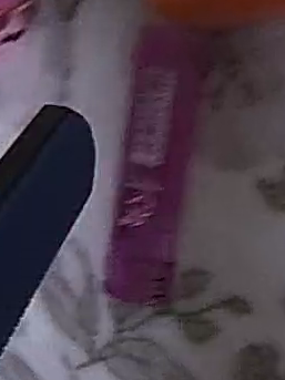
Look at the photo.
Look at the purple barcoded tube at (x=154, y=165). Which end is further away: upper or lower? The lower end
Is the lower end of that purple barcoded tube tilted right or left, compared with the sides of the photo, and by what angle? 8° left
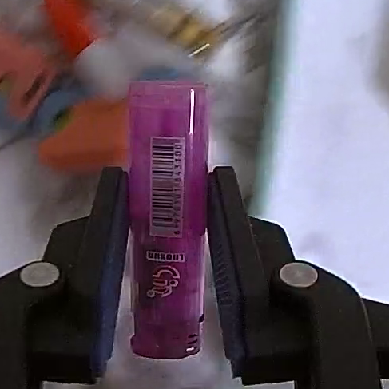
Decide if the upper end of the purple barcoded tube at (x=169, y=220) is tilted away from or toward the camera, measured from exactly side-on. Toward the camera
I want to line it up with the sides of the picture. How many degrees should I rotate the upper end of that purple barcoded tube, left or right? Turn it 2° left
